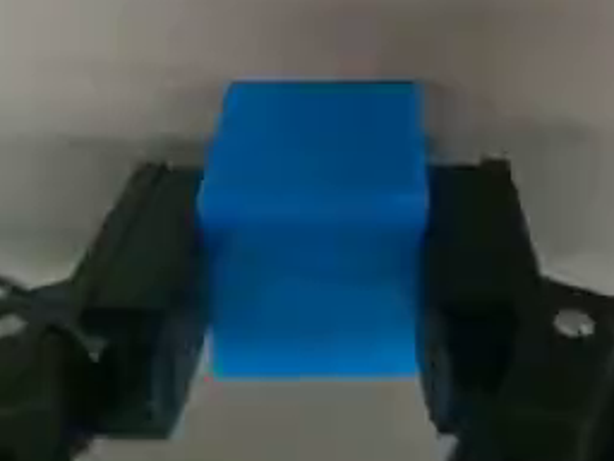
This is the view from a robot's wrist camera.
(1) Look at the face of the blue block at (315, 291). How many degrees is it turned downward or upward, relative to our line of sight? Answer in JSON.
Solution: {"direction": "down", "degrees": 44}
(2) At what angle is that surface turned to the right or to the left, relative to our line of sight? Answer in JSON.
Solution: {"direction": "left", "degrees": 5}
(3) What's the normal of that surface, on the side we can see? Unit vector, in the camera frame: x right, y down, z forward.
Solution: x=-0.08, y=0.65, z=-0.76
